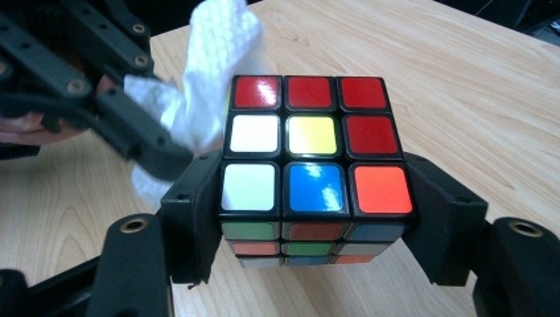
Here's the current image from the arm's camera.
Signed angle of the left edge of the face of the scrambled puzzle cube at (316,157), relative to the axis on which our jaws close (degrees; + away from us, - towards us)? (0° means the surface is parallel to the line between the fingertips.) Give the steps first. Normal (right, down, forward): (0.02, -0.51, -0.86)
Line between the fingertips: (1.00, 0.01, 0.01)
Result: 0
